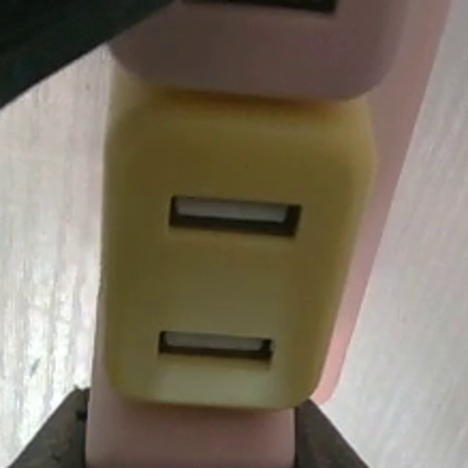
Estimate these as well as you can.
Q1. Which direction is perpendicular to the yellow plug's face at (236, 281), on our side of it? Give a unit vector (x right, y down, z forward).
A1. [0.01, 0.60, -0.80]

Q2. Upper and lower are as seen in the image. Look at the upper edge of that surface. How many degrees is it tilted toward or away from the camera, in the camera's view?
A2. toward the camera by 40 deg

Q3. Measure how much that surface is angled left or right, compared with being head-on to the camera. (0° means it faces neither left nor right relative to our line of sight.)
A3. right by 1 deg

